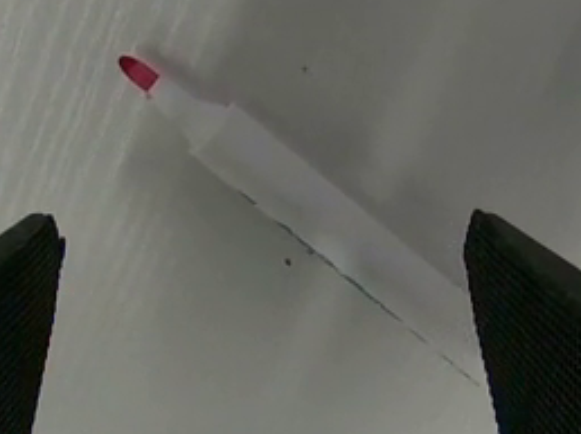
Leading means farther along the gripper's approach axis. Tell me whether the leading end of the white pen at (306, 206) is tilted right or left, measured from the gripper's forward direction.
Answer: Left
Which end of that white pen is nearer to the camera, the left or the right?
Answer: The left end
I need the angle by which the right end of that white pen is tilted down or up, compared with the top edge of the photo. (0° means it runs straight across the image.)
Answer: 39° down
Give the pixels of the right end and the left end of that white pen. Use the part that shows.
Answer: (500, 362) and (122, 57)
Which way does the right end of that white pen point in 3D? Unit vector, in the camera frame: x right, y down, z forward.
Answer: x=0.75, y=0.59, z=0.30
